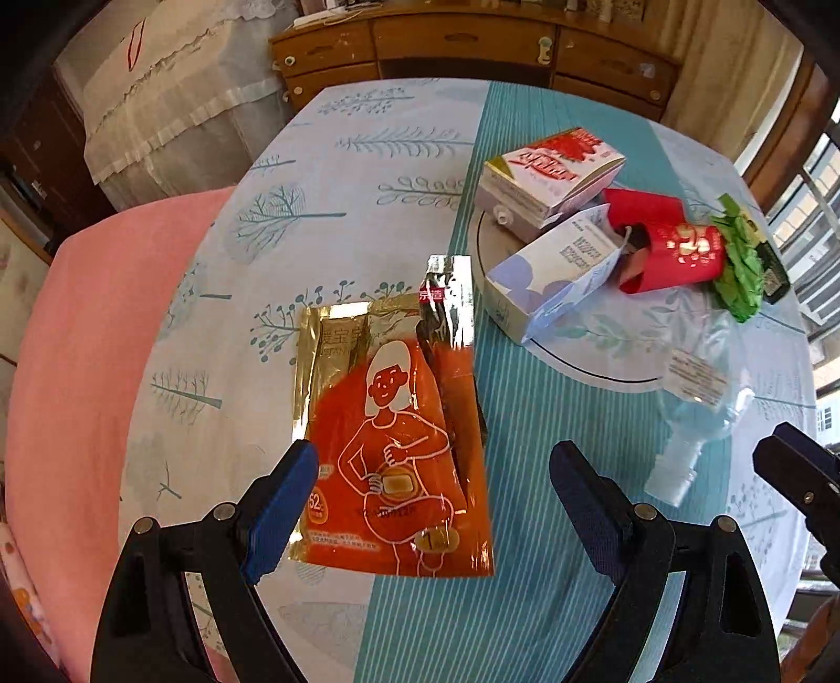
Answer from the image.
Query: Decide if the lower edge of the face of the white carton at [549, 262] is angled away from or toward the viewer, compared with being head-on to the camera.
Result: Toward.
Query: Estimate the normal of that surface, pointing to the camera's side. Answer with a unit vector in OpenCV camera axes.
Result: x=-0.02, y=-0.25, z=-0.97
